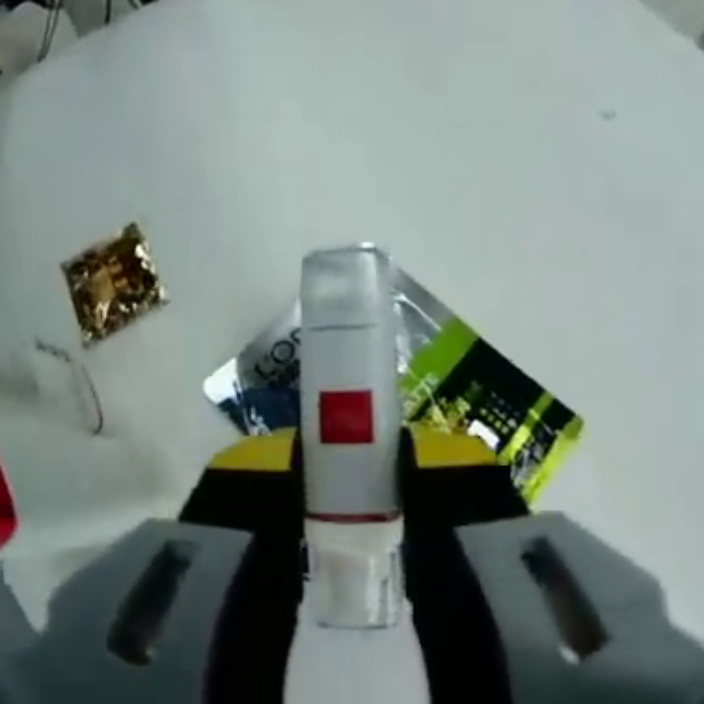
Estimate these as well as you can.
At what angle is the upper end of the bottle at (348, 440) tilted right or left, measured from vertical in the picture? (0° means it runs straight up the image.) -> 1 degree left.
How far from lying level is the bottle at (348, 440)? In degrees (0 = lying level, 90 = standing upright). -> 6 degrees.
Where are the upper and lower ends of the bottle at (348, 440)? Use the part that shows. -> (347, 246) and (351, 628)
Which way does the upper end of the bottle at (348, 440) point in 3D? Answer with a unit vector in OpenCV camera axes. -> x=-0.01, y=-0.99, z=0.16
